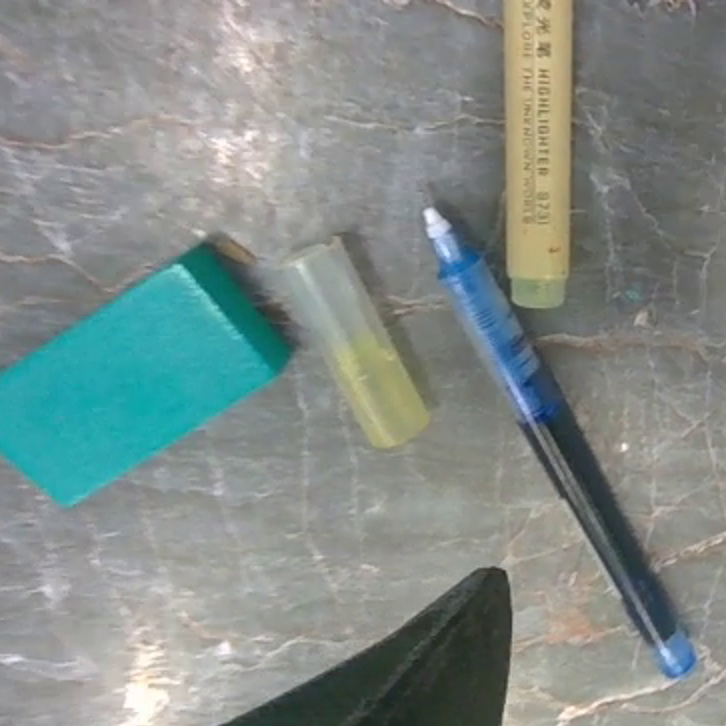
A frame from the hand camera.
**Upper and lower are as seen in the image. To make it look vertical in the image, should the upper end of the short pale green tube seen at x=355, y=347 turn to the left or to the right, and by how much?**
turn it right by 30 degrees

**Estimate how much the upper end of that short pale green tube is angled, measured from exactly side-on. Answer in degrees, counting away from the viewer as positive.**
-11

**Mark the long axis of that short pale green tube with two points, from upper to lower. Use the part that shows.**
x=298, y=246 and x=408, y=441

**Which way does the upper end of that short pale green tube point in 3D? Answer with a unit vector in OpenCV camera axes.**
[-0.46, -0.87, -0.20]

